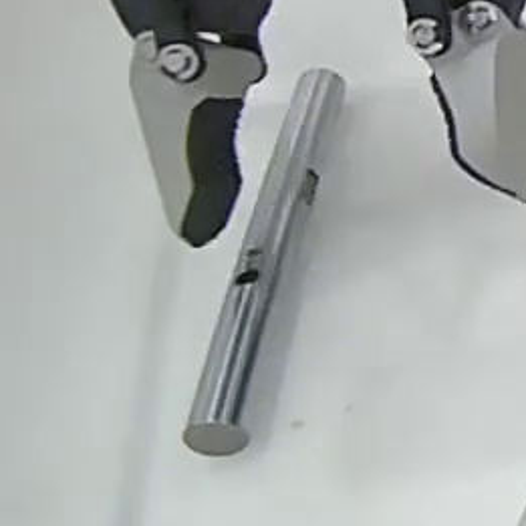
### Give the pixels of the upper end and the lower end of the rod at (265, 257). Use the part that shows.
(329, 71) and (203, 456)

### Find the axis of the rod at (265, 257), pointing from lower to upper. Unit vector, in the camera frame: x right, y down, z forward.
(0.15, -0.67, 0.73)

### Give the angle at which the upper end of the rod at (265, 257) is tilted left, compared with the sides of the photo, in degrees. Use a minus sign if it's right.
-18

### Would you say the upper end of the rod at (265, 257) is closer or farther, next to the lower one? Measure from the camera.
farther

